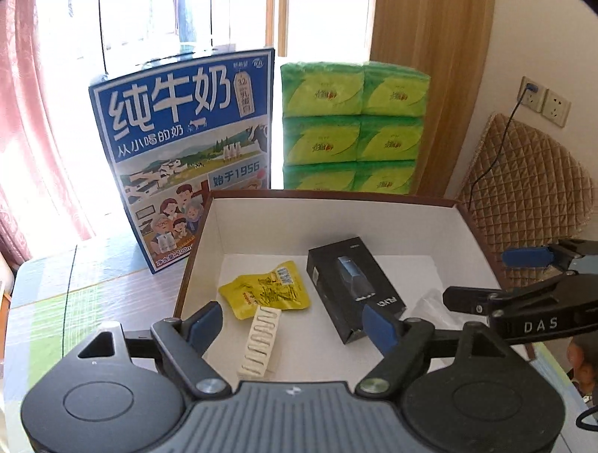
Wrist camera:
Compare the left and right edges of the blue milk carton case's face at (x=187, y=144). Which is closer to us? left
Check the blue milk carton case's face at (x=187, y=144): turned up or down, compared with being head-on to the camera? down
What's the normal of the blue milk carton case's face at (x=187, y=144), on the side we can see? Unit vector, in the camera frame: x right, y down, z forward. (0.65, 0.54, -0.54)
